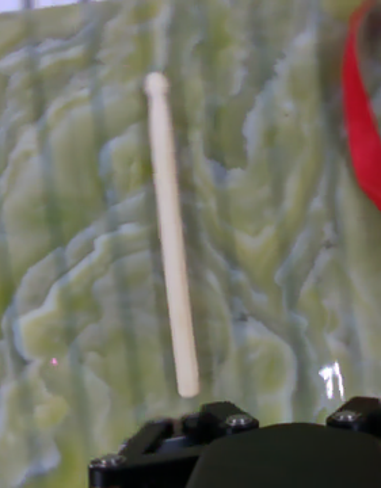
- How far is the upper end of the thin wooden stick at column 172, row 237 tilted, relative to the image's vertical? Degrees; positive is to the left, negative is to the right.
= 6
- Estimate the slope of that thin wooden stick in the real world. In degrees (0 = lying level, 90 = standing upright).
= 0 degrees
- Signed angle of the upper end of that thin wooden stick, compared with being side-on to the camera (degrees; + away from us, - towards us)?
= 0
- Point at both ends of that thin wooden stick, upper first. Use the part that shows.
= column 153, row 73 and column 189, row 397
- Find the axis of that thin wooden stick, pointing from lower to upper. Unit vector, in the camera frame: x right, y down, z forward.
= x=-0.10, y=-0.99, z=-0.02
